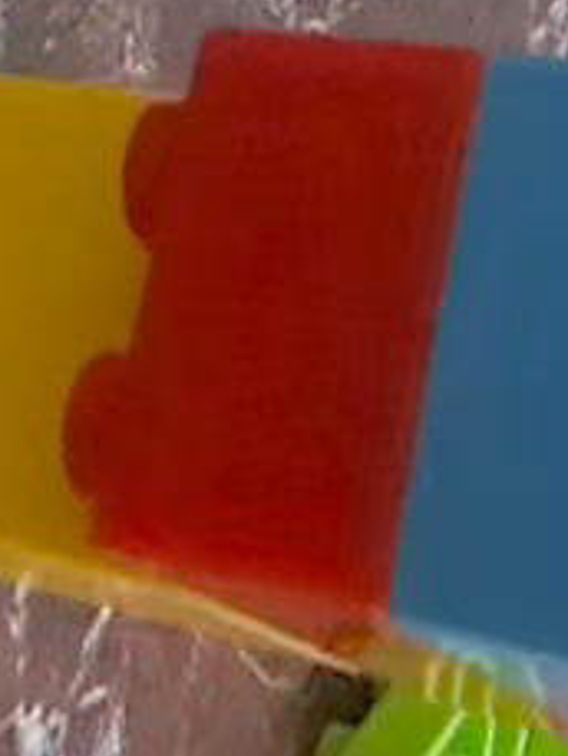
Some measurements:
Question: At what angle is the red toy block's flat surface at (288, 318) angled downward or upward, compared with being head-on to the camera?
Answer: up by 11 degrees

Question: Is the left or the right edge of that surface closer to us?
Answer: right

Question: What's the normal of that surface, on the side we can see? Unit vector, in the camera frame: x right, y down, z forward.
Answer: x=-0.48, y=-0.15, z=-0.87

